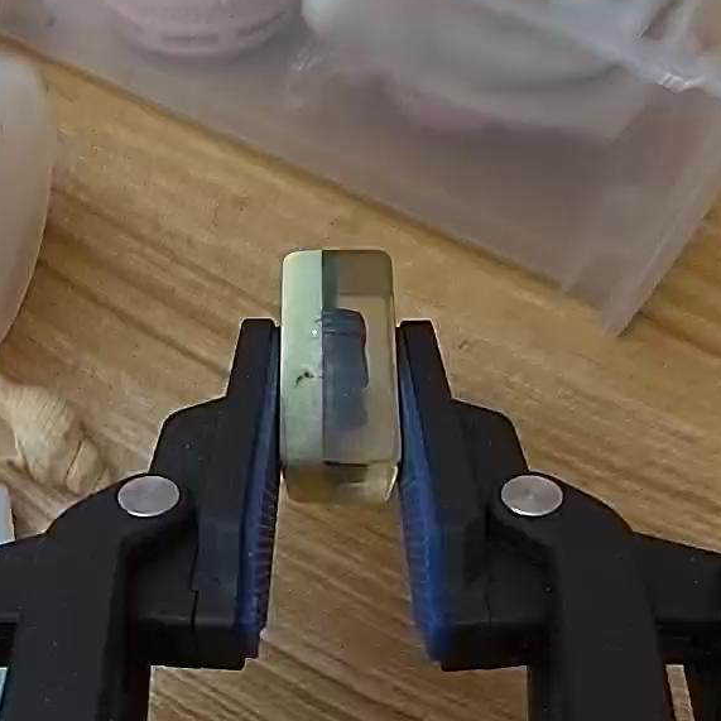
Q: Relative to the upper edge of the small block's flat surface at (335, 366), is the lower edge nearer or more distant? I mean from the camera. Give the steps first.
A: Normal (right, down, forward): (0.07, -0.43, -0.90)
Result: Nearer.
